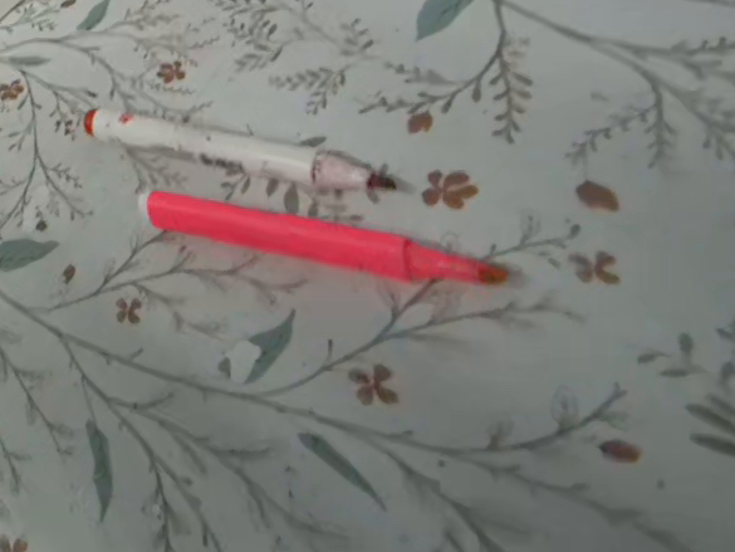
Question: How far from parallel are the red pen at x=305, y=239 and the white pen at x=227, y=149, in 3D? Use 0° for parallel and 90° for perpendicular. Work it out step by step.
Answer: Ends: right x=508, y=280; left x=140, y=206
Axis, left to right (right, down, forward): x=0.94, y=0.11, z=-0.32
Other ends: right x=397, y=185; left x=83, y=119
Other axis, left to right: x=0.93, y=0.18, z=-0.33
Result: 4 degrees

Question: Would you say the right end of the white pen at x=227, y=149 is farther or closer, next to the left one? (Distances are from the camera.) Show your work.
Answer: Ends: right x=397, y=185; left x=83, y=119
Axis, left to right (right, down, forward): x=0.93, y=0.18, z=-0.33
Result: Closer

